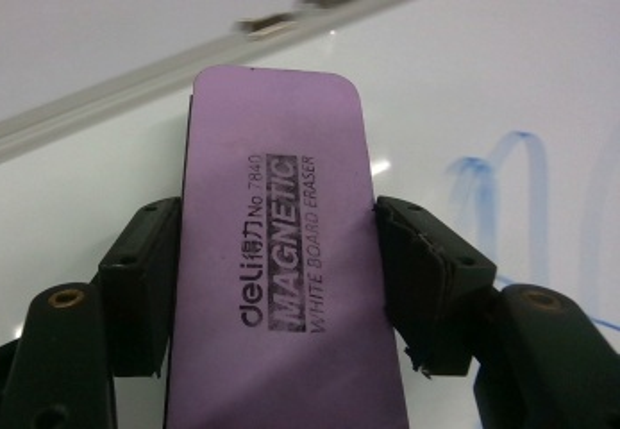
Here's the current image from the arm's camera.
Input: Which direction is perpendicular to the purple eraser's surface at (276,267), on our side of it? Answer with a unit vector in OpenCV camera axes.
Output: x=0.23, y=-0.41, z=-0.88
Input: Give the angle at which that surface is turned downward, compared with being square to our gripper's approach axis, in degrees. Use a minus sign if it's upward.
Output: -42
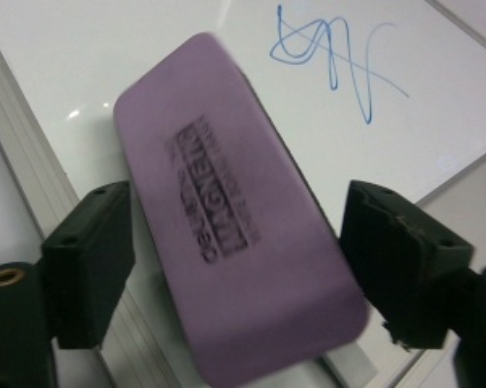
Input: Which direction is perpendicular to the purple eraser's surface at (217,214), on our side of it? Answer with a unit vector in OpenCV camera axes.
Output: x=-0.36, y=-0.26, z=-0.90
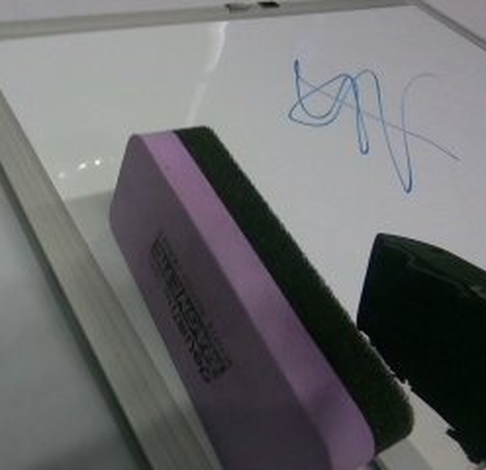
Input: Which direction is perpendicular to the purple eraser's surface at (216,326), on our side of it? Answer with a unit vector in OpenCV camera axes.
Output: x=-0.74, y=0.15, z=-0.66
